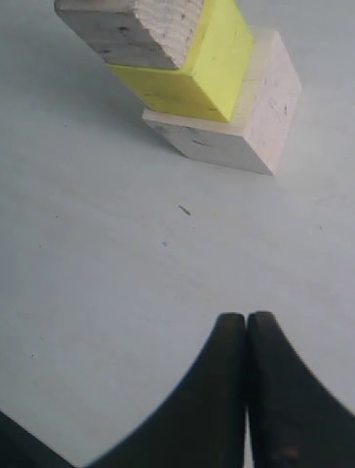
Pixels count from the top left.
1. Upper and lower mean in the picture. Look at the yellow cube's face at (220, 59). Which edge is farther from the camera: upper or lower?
the lower edge
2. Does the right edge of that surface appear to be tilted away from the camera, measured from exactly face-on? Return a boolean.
true
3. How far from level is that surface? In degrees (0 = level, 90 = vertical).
90°
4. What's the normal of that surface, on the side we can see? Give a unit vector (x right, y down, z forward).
(0.83, 0.23, -0.50)
